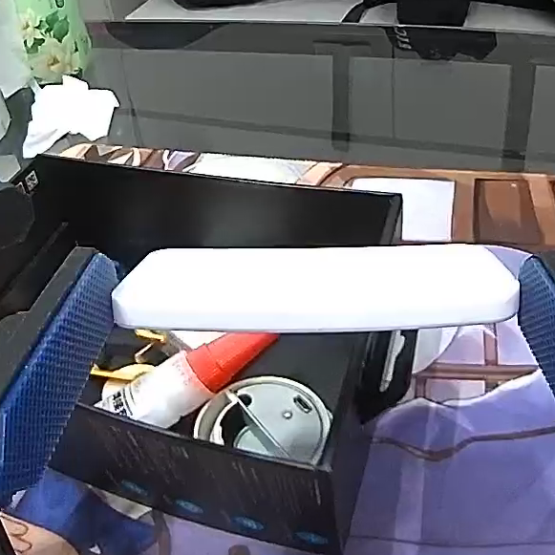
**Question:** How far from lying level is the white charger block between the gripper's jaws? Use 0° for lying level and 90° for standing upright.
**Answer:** 2°

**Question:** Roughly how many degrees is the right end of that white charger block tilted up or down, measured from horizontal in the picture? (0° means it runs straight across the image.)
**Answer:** 0°

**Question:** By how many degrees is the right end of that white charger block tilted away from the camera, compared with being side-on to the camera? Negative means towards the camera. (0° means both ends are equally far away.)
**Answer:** -4

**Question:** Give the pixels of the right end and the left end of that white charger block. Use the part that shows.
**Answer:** x=518, y=286 and x=113, y=282

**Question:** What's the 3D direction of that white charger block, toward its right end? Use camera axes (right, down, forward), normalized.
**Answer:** [0.99, 0.02, -0.12]

